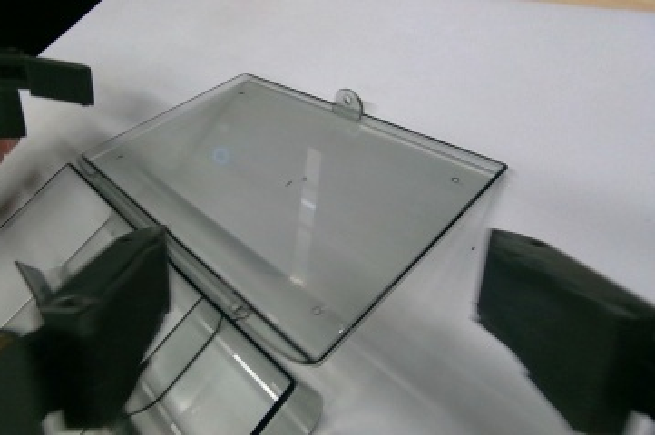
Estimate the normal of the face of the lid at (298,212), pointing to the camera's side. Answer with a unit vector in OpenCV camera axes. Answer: (-0.25, -0.52, -0.82)
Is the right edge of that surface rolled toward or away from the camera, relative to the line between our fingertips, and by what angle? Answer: 20 degrees toward
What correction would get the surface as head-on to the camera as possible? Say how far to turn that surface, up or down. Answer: Turn it 34 degrees down
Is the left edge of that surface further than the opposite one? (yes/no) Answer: Yes
